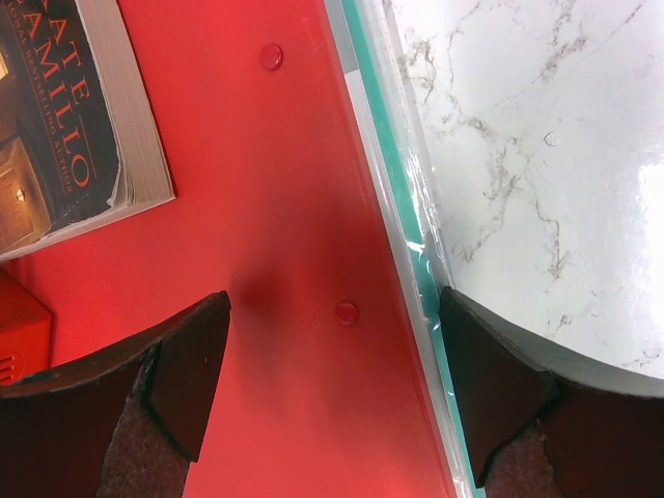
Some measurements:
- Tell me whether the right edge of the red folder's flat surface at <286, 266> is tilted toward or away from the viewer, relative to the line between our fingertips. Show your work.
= Normal (right, down, forward): [-0.33, 0.18, -0.93]
Line between the fingertips: [1.00, -0.01, -0.02]
Result: Toward the viewer.
